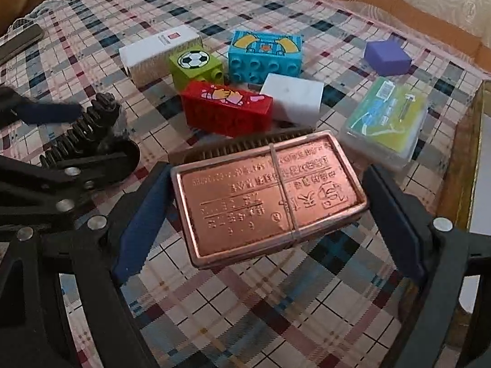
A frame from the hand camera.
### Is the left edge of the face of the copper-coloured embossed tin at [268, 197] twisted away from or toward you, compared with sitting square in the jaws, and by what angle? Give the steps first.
Normal (right, down, forward): [0.02, -0.39, -0.92]
Line between the fingertips: [1.00, 0.02, -0.08]
Result: toward me by 5 deg

